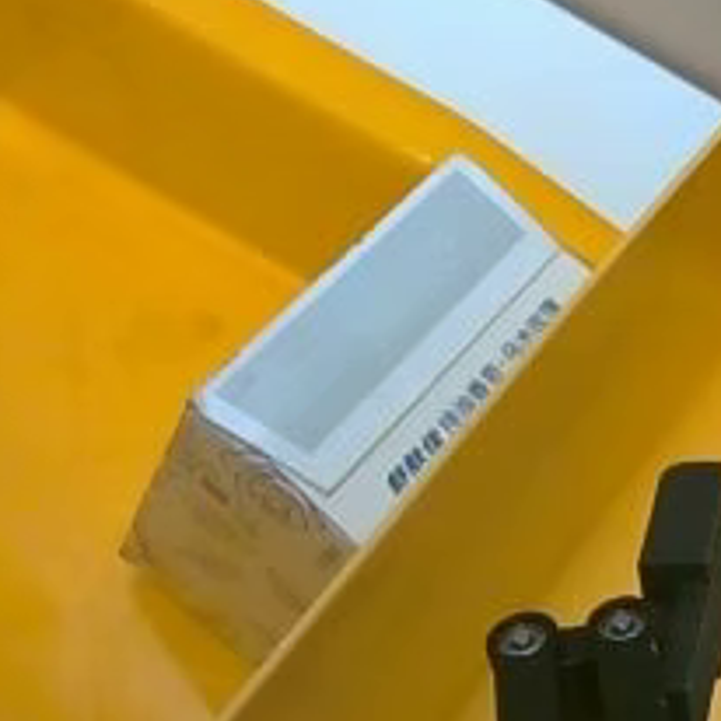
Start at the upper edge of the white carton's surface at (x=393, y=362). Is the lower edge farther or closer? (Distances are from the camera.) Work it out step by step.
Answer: Normal (right, down, forward): x=0.17, y=-0.34, z=-0.92
Result: Closer
